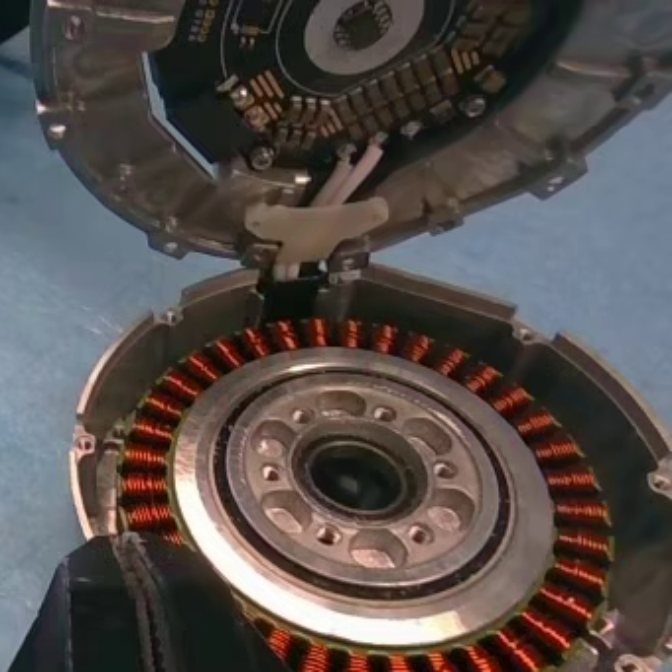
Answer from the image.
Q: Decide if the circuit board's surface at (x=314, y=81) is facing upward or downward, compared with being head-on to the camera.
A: downward
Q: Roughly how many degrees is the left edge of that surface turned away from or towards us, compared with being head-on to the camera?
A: towards us by 14 degrees
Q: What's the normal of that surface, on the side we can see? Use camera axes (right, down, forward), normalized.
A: (0.18, 0.80, -0.57)
